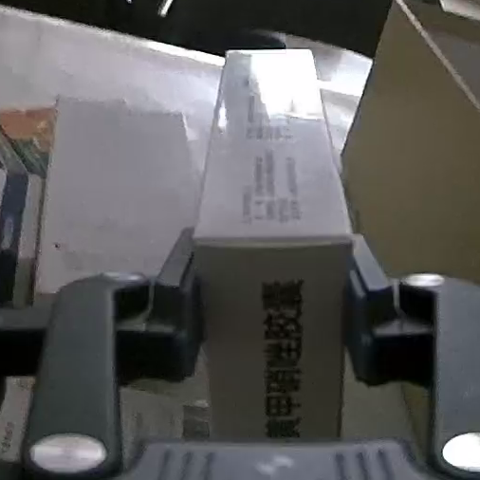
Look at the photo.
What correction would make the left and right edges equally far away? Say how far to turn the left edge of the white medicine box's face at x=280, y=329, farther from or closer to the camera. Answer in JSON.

{"turn": "closer", "degrees": 1}

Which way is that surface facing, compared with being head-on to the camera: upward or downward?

Down

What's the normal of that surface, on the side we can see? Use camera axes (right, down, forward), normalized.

[-0.07, 0.49, -0.87]

